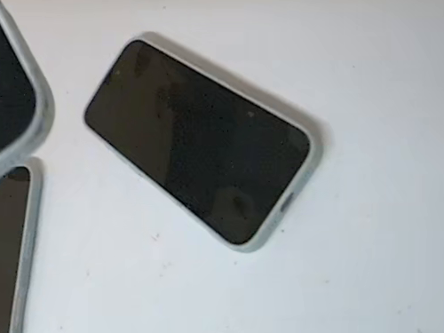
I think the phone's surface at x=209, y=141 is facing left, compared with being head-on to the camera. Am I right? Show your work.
Normal (right, down, forward): x=-0.44, y=-0.30, z=-0.85
Result: yep
